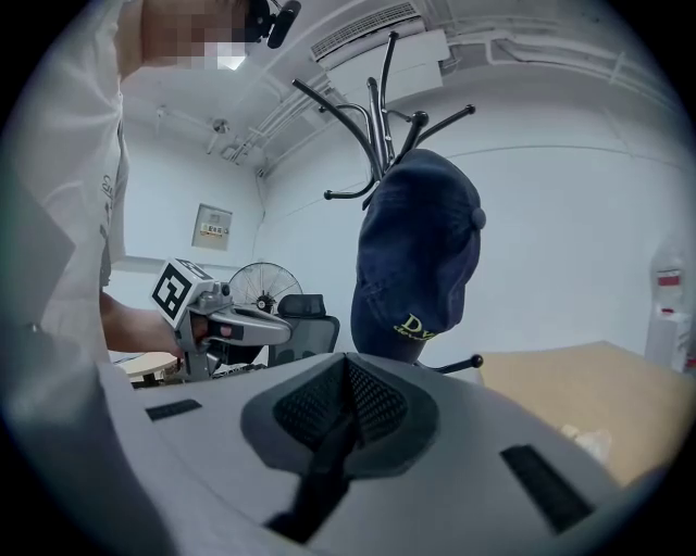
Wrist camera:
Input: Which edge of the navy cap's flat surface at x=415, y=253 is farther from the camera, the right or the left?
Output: left
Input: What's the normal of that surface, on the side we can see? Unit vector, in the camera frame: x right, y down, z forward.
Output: [-0.57, 0.21, -0.79]
